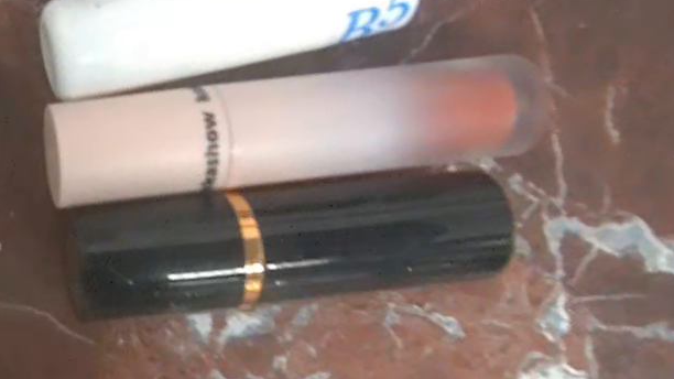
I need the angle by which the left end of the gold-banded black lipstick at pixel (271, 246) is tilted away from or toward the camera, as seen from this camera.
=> toward the camera by 25 deg
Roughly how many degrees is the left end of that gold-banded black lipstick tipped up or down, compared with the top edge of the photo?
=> down by 7 deg
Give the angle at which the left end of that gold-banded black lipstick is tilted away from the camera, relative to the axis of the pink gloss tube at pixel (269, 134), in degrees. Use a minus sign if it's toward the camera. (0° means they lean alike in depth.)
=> 2
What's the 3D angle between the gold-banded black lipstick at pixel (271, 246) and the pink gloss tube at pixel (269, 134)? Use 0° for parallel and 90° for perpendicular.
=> 2 deg
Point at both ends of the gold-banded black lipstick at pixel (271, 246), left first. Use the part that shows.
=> (69, 273) and (513, 214)
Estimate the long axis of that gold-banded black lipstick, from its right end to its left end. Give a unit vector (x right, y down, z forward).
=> x=-0.88, y=0.11, z=-0.47
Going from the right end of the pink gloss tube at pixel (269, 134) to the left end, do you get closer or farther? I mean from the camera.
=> closer
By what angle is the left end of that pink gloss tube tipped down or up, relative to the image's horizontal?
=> down by 7 deg
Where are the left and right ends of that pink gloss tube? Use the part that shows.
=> (45, 162) and (548, 100)
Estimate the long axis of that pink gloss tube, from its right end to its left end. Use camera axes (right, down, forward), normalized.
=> x=-0.86, y=0.12, z=-0.50
